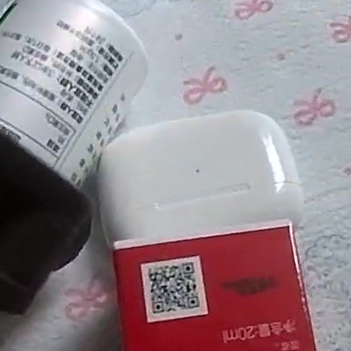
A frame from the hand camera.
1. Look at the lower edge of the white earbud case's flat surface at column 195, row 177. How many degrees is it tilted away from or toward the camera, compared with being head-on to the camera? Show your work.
Normal (right, down, forward): x=-0.02, y=-0.37, z=-0.93
Result: Toward by 21 degrees
